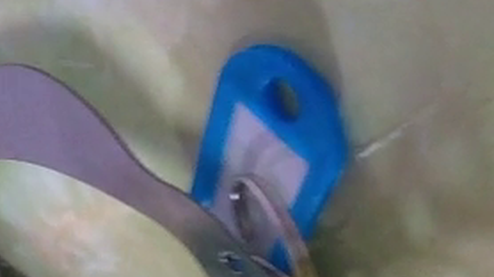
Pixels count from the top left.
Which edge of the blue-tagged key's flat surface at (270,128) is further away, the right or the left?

The left edge

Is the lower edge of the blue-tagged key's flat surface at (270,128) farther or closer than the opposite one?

Farther

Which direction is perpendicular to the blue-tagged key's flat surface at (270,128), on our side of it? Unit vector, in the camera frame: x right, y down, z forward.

x=-0.71, y=0.43, z=-0.56

